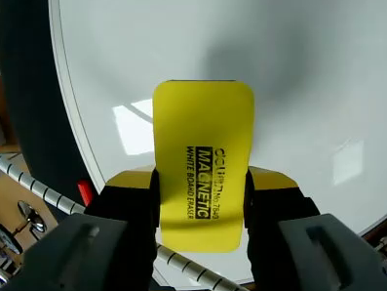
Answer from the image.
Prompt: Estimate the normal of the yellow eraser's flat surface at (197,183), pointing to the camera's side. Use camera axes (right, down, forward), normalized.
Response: x=-0.04, y=0.31, z=-0.95

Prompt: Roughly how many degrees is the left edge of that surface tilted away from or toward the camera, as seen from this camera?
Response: 1 degree away from the camera

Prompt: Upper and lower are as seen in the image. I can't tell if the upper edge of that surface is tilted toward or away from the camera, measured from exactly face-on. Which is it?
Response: toward the camera

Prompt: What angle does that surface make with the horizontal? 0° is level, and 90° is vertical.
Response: 5 degrees

